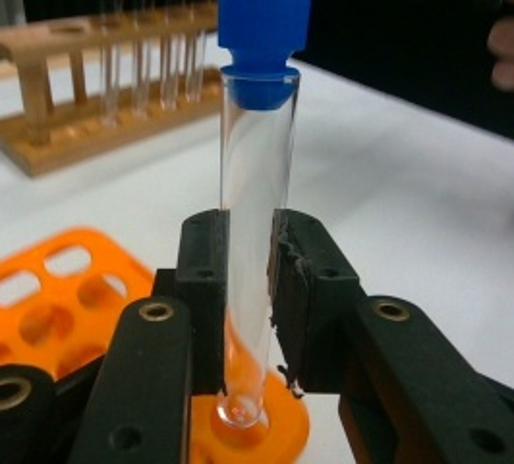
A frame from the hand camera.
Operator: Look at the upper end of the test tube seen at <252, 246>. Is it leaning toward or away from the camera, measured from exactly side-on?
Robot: toward the camera
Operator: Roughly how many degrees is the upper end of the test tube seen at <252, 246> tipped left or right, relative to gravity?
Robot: left by 9°
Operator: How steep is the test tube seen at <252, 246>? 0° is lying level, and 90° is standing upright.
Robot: 75°
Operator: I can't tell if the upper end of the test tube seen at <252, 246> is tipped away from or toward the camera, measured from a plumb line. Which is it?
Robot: away from the camera
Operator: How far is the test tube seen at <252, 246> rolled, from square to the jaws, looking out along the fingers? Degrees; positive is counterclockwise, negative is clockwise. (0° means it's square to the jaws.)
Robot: 0
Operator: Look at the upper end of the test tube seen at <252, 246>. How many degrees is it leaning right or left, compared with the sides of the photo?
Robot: right by 3°
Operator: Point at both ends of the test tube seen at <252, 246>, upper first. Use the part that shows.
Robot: <262, 68> and <241, 428>
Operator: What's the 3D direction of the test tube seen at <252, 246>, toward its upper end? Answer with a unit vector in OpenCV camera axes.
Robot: (0.05, -0.89, -0.46)
